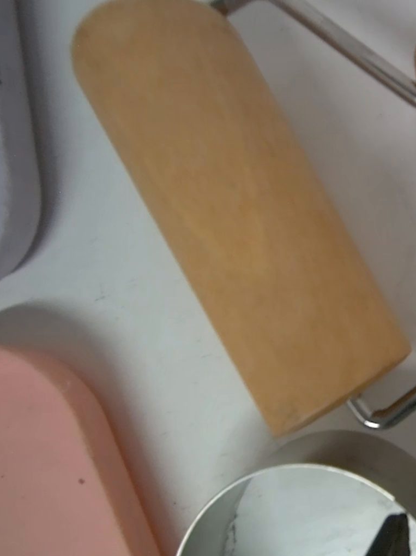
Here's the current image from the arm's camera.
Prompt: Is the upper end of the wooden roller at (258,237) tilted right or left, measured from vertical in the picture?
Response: Left.

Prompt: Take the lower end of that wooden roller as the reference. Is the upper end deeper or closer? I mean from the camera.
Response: Deeper.

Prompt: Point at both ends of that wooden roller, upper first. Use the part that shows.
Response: (113,0) and (353,394)

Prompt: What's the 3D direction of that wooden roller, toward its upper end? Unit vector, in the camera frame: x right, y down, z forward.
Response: (-0.44, -0.82, 0.37)

